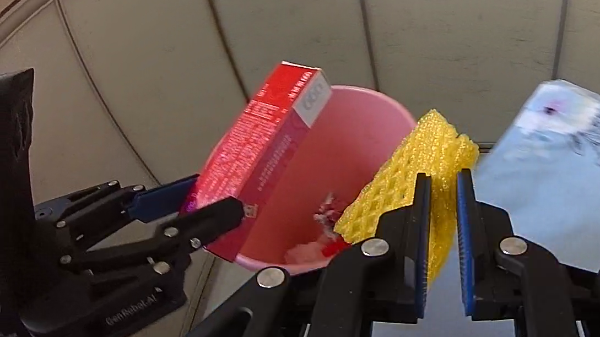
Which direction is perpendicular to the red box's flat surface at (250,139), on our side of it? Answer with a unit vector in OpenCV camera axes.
x=-0.46, y=-0.48, z=-0.75
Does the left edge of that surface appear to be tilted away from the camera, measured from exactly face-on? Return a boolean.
True
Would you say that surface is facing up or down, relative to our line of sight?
Up
